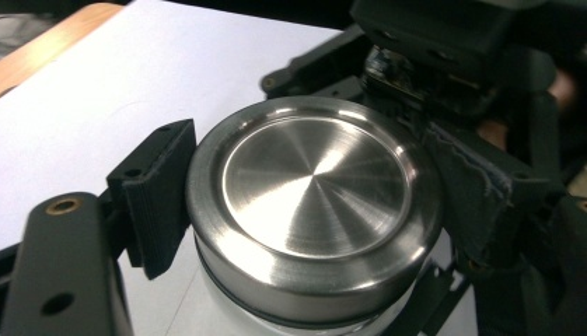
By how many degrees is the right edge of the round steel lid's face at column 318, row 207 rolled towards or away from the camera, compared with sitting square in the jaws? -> 1° away
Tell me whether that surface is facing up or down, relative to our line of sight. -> up
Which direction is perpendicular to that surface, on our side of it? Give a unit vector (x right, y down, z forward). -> x=0.03, y=-0.58, z=-0.81
